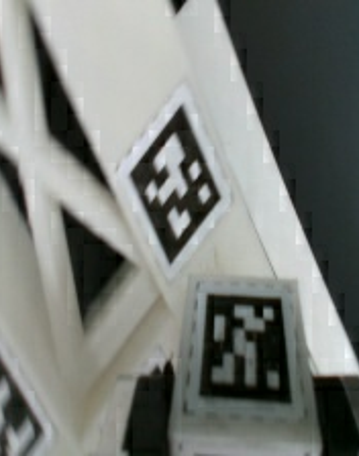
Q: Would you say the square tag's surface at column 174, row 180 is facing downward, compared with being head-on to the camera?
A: Yes.
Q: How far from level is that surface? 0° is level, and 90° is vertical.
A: 3°.
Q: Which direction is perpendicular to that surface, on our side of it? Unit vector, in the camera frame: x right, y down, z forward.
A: [-0.04, 0.24, -0.97]
